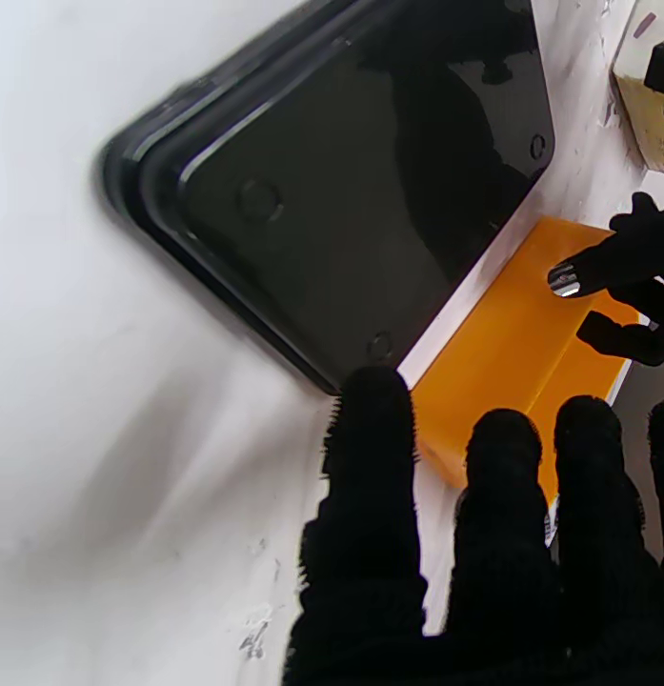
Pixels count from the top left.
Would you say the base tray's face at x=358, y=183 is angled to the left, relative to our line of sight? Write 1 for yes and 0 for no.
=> 0
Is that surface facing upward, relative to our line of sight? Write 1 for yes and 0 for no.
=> 0
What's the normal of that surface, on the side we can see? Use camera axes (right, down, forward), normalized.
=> [0.66, 0.31, -0.68]
